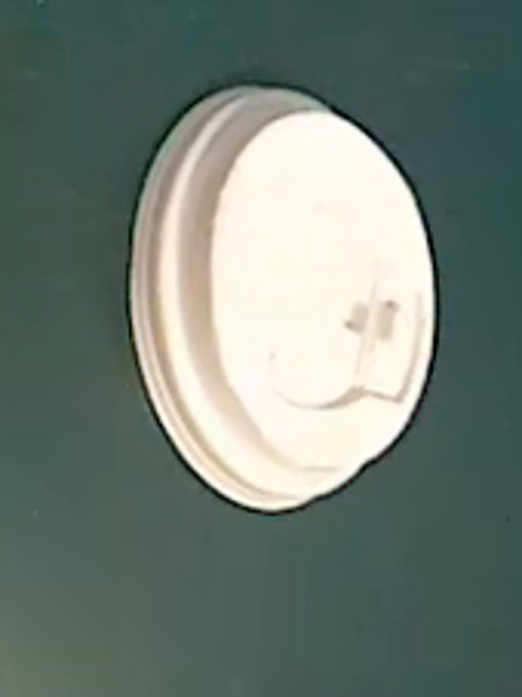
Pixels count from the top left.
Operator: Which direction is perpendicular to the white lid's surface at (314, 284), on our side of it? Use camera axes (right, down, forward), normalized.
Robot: x=0.72, y=-0.01, z=-0.69
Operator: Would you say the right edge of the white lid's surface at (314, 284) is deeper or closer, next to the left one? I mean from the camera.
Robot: Deeper.
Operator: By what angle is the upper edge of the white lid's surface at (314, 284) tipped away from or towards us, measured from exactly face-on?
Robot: Away from us by 3°.
